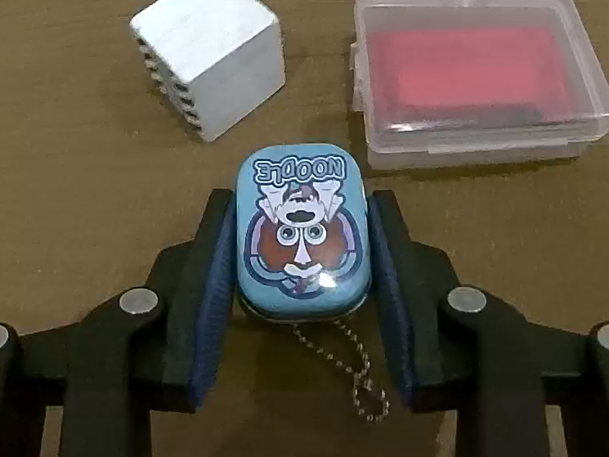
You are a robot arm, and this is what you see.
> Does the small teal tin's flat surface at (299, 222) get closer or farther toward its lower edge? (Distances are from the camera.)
closer
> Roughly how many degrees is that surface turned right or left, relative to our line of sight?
3° left
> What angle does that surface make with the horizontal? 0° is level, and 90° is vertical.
6°
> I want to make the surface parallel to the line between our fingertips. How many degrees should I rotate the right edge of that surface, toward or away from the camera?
turn it 3° away from the camera
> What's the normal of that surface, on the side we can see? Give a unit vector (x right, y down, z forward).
[-0.04, -0.39, -0.92]
